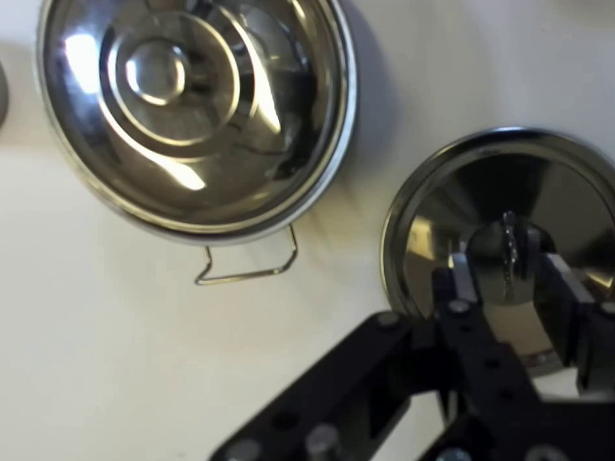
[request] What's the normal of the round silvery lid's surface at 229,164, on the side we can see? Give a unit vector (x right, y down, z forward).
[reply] (-0.11, 0.18, -0.98)
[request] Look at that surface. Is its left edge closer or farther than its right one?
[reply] Farther.
